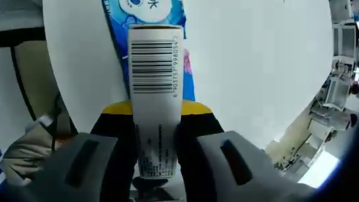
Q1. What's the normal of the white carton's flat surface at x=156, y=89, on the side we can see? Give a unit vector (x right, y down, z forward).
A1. (0.21, 0.39, -0.90)

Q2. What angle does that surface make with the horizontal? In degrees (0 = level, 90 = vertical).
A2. 2 degrees

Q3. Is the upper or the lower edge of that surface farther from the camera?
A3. the lower edge

